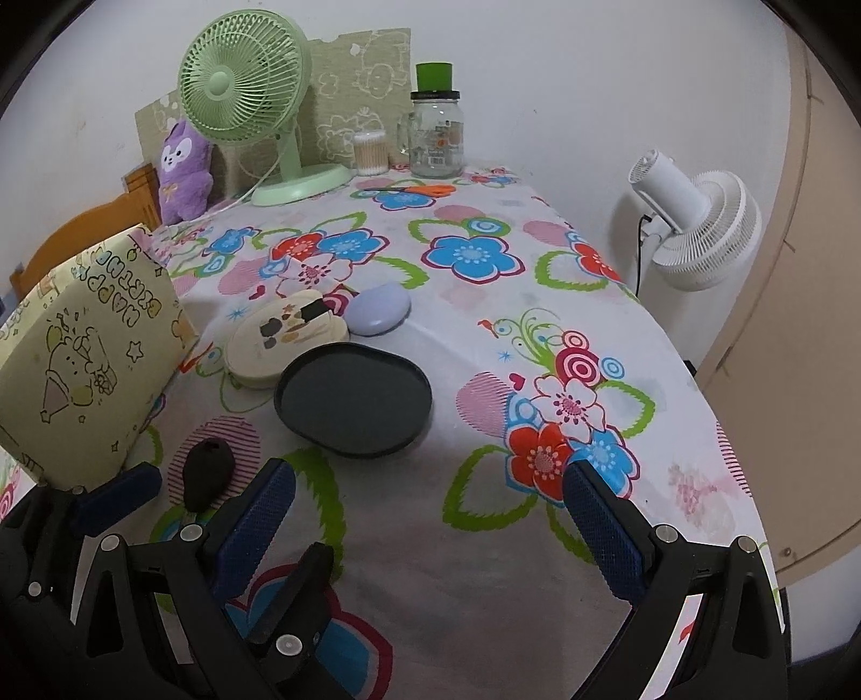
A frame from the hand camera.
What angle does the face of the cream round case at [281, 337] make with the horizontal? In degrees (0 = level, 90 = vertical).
1°
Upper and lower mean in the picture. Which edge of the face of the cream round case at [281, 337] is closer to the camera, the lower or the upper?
lower
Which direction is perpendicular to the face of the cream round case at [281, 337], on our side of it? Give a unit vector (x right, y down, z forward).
x=-0.04, y=-0.71, z=-0.70
